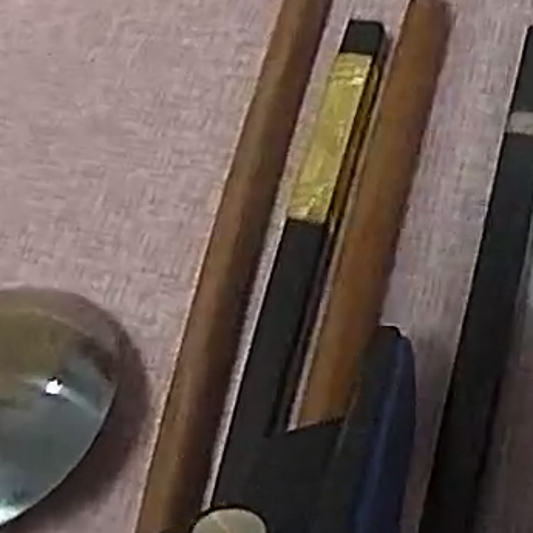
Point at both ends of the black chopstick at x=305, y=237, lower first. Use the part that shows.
x=249, y=456 and x=368, y=19
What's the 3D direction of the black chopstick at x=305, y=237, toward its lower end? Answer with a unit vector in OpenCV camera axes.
x=-0.26, y=0.90, z=-0.36
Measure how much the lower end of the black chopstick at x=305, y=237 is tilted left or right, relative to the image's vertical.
15 degrees left
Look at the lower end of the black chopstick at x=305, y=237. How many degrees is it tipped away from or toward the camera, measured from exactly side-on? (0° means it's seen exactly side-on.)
25 degrees toward the camera
